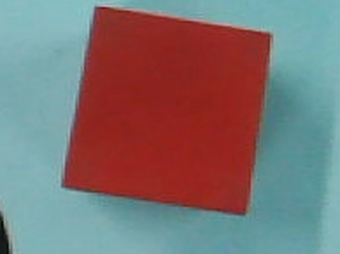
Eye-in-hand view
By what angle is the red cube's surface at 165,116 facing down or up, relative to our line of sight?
up by 4°
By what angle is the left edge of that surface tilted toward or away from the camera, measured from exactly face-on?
toward the camera by 3°
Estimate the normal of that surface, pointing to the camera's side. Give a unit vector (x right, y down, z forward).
[0.05, -0.06, -1.00]
